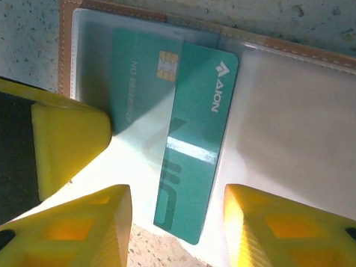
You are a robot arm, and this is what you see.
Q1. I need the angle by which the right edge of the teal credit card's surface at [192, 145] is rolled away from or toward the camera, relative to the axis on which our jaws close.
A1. 24° toward the camera

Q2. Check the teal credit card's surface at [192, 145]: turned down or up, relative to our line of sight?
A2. Down

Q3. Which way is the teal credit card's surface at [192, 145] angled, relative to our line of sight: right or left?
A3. Left

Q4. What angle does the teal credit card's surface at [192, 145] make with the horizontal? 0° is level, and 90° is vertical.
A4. 4°

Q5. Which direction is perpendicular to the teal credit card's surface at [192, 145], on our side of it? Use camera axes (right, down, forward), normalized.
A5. [-0.41, 0.38, -0.83]

